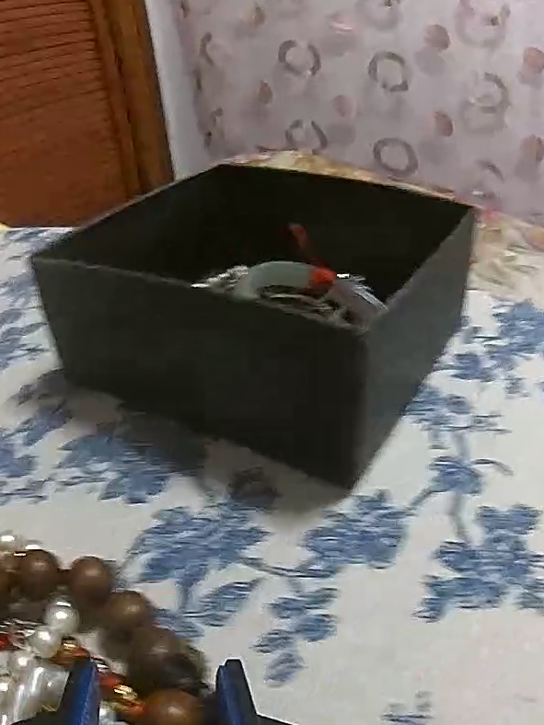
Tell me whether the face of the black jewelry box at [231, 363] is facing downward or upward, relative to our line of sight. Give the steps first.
Normal (right, down, forward): (-0.51, 0.51, -0.69)
Result: downward
